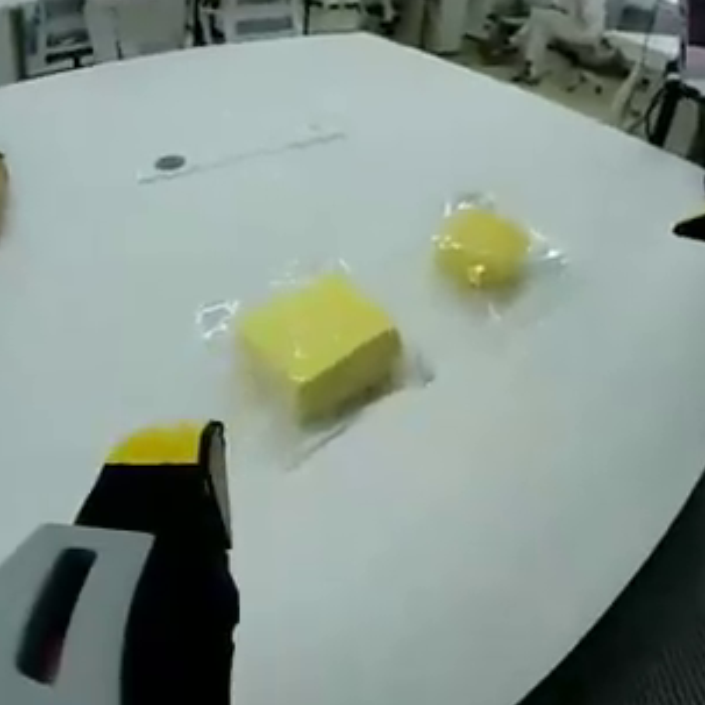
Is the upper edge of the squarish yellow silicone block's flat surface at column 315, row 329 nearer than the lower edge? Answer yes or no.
no
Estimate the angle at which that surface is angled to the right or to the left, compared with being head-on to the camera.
4° to the left
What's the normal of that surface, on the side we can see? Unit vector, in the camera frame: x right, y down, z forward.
[-0.01, -0.67, -0.74]
